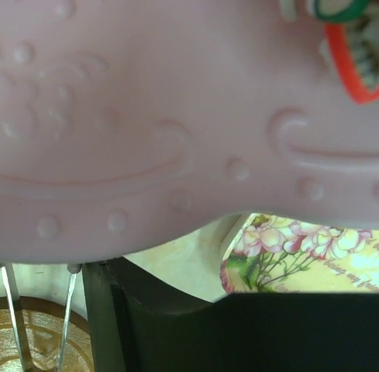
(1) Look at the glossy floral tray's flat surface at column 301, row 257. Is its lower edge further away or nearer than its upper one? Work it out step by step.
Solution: Normal (right, down, forward): (0.32, 0.30, -0.90)
Result: Further away
